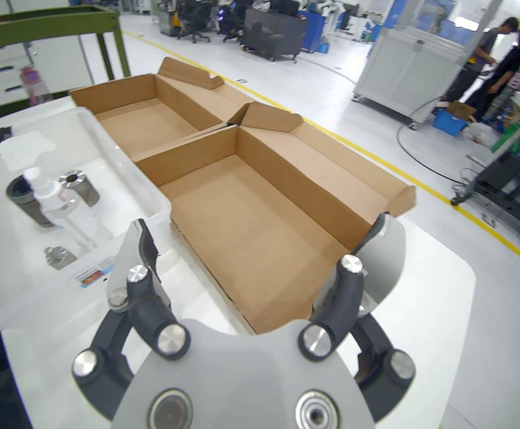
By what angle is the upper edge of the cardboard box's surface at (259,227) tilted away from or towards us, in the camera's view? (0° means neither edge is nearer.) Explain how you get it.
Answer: Normal (right, down, forward): [0.16, -0.58, -0.80]
Result: 32 deg away from us
